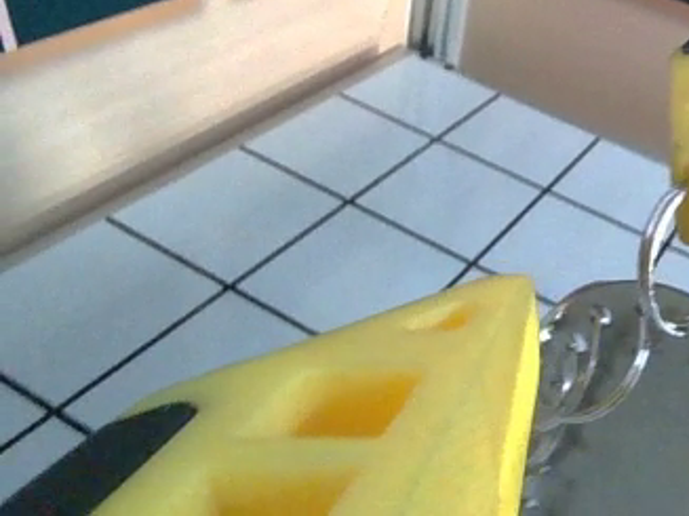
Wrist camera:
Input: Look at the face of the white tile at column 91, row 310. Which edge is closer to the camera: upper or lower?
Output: Lower.
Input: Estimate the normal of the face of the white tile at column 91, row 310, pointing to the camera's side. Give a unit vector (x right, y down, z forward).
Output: [0.04, -0.74, -0.67]
